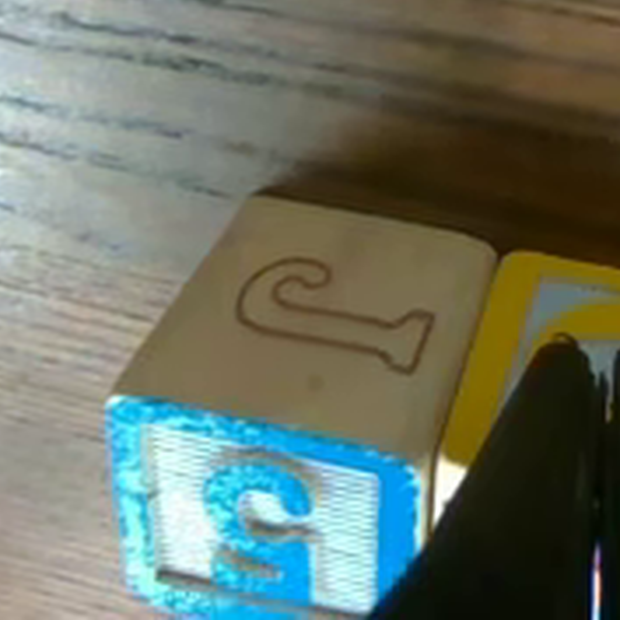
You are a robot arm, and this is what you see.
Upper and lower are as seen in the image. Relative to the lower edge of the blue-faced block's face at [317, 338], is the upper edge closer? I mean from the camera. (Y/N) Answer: N
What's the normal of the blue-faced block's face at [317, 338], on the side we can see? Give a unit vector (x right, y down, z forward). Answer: [-0.07, -0.69, -0.72]
